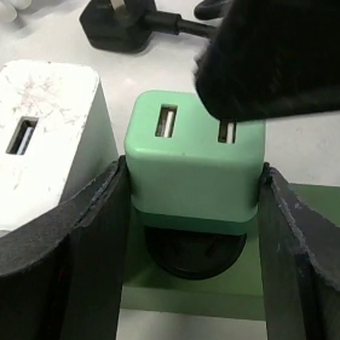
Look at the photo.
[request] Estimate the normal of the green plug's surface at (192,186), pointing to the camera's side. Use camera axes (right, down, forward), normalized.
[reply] (-0.12, 0.77, -0.63)
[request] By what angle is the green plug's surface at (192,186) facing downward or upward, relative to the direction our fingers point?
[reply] Upward by 6 degrees
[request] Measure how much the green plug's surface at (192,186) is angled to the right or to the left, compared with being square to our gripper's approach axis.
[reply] To the left by 2 degrees
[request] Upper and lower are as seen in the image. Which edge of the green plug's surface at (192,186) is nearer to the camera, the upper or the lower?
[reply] The upper edge
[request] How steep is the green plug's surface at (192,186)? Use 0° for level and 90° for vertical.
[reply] 80 degrees
